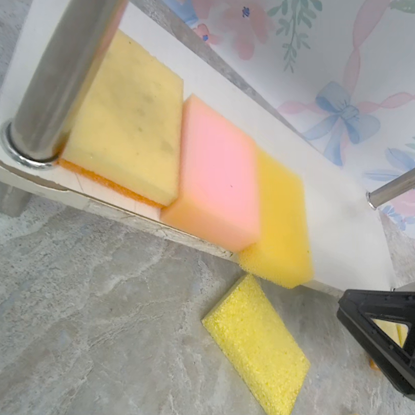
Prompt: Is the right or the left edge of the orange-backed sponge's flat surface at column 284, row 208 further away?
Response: right

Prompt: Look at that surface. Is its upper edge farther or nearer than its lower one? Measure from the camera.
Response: farther

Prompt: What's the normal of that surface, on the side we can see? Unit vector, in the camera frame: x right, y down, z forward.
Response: [0.61, -0.45, -0.66]

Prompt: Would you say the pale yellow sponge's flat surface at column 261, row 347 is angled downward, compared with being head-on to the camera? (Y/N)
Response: N

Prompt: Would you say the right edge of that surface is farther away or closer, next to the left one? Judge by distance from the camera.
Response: farther away

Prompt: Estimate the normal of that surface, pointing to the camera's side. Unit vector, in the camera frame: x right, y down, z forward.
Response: [0.59, -0.45, -0.67]

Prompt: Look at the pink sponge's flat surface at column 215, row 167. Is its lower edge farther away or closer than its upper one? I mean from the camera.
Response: closer

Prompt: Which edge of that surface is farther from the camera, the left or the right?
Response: right

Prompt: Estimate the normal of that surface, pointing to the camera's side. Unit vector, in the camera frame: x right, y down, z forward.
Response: [0.59, -0.45, -0.67]

